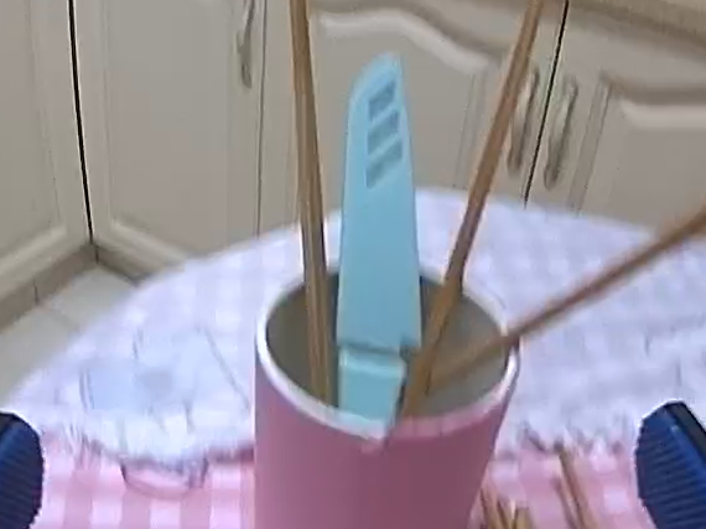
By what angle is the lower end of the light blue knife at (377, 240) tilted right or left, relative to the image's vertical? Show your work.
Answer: Ends: lower (374, 425); upper (378, 54)
Result: 0°
